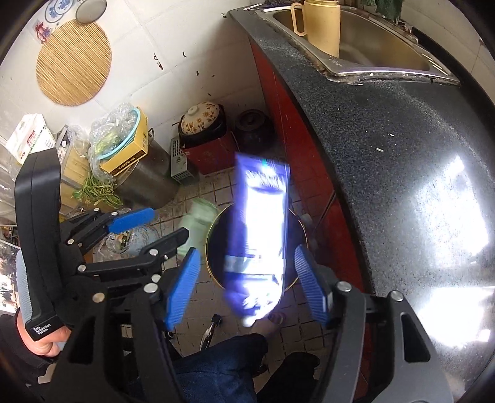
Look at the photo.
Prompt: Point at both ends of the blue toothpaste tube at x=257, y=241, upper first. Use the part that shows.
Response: x=263, y=155 and x=248, y=326

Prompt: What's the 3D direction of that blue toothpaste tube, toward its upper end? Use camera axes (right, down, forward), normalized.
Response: [0.09, -0.97, 0.23]

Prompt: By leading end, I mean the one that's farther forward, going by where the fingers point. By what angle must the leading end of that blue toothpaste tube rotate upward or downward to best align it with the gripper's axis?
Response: turn it 63 deg down

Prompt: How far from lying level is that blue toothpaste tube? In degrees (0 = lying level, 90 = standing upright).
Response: 5 deg

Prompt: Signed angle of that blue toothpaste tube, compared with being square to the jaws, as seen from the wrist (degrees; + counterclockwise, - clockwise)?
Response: -6

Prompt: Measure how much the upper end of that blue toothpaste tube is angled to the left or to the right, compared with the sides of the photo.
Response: 5 deg right

